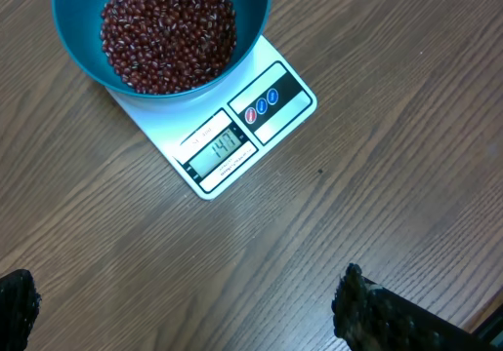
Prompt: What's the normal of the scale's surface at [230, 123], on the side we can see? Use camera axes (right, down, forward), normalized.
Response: x=0.20, y=0.00, z=-0.98

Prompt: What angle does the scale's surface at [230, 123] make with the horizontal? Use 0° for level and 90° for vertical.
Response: 6°

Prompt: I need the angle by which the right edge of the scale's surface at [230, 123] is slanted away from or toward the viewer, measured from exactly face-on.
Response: 8° away

